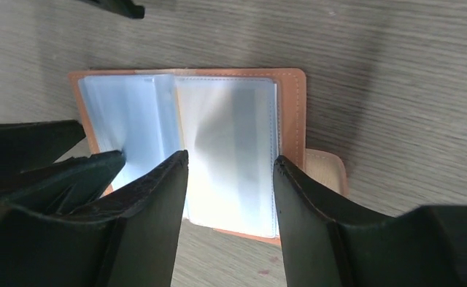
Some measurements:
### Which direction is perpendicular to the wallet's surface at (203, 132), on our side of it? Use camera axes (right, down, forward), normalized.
x=-0.38, y=0.38, z=-0.84

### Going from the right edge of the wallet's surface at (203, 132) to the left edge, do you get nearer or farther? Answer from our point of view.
Farther

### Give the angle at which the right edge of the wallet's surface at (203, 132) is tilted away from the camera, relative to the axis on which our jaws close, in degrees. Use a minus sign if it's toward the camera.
-22

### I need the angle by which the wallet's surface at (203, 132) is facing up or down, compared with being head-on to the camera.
Down by 23°

